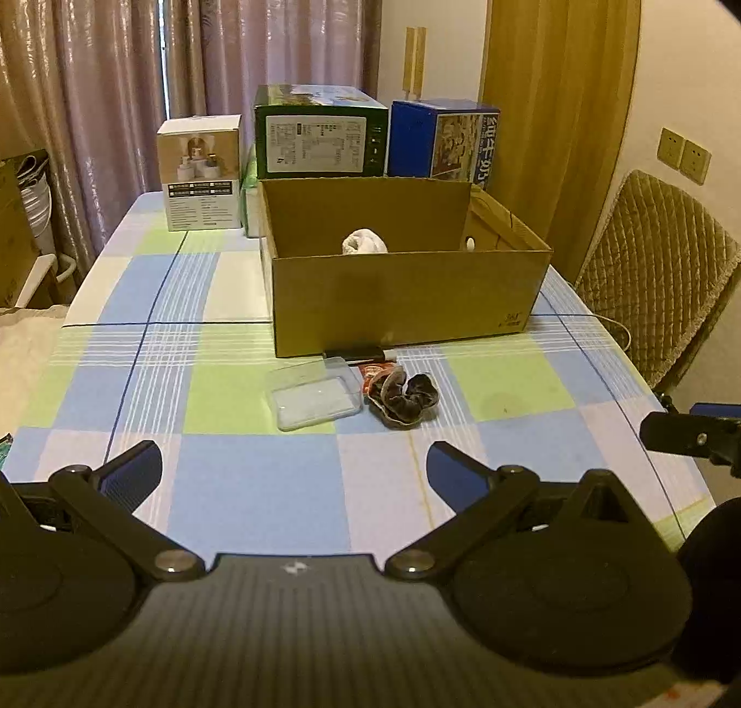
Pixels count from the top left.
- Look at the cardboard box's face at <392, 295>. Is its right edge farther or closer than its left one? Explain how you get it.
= Normal (right, down, forward): x=0.27, y=0.70, z=-0.66
Result: farther
